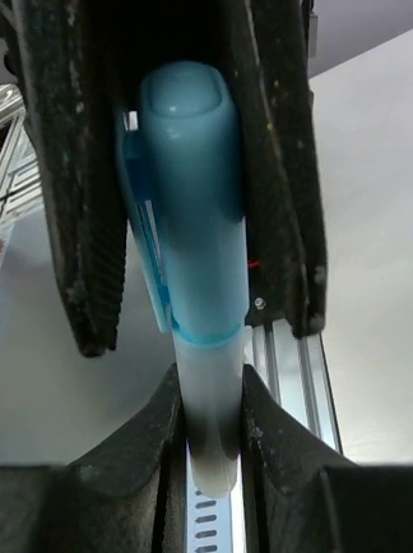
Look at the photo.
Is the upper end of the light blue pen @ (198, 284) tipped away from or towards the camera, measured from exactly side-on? towards
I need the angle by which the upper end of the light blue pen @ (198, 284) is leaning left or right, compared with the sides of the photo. left by 7 deg
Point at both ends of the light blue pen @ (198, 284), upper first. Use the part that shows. (169, 63) and (225, 495)
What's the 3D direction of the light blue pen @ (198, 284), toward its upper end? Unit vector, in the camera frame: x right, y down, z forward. x=-0.08, y=-0.71, z=-0.70
